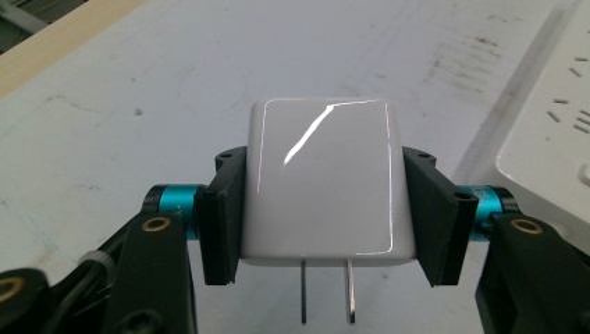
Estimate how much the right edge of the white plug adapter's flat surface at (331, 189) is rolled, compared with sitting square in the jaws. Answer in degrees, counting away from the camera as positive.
-1

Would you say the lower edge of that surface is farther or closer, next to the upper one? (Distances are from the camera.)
closer

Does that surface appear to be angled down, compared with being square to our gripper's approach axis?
no

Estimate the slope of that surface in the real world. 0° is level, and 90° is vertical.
9 degrees

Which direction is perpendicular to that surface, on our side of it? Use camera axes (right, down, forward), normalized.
x=-0.02, y=-0.32, z=-0.95

